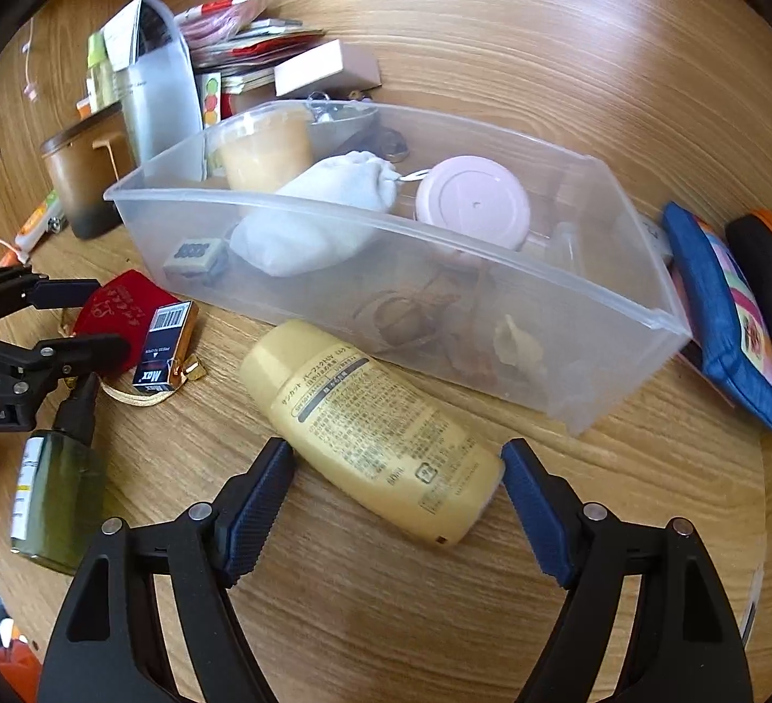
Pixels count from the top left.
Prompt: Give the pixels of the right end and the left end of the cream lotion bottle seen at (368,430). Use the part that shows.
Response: (483,512) and (258,340)

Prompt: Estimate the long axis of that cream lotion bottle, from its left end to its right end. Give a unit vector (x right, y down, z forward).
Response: [0.78, 0.53, -0.33]

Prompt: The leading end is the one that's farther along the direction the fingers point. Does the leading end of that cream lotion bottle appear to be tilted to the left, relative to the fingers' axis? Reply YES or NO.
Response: YES

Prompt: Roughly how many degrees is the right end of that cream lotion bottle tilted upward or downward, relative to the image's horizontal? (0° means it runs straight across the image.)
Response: 37 degrees down

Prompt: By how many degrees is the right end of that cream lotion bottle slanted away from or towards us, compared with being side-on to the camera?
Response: 16 degrees towards

